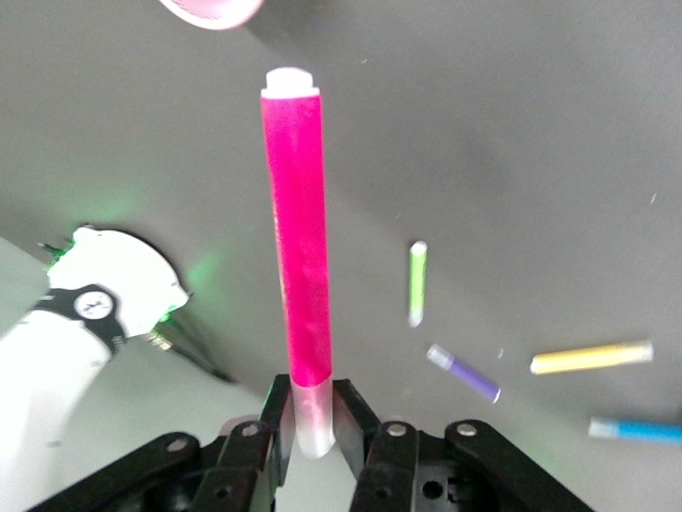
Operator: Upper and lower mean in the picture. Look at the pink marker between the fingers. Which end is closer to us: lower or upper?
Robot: Upper
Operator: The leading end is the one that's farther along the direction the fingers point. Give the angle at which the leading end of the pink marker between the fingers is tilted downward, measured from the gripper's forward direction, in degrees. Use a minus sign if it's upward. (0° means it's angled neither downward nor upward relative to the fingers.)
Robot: 68
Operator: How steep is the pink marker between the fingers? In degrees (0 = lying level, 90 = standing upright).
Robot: 17°
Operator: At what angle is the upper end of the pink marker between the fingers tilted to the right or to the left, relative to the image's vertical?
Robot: 4° left
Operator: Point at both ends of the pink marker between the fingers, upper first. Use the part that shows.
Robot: (289, 68) and (316, 457)
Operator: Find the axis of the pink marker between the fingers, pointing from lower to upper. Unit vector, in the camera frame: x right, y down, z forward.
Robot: (-0.02, -0.90, -0.44)
